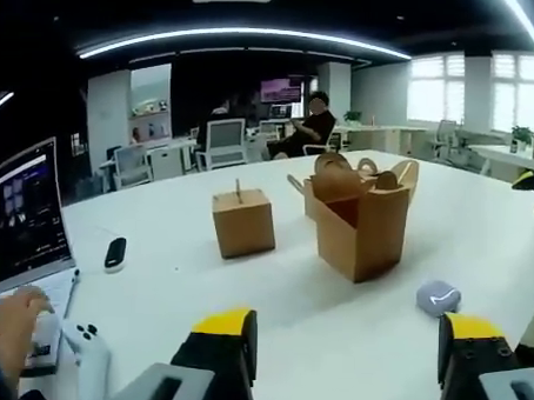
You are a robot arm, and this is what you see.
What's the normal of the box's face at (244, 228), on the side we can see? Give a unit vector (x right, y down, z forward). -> x=0.22, y=0.29, z=-0.93
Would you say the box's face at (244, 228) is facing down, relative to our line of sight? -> yep
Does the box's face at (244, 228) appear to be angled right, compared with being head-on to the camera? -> yep
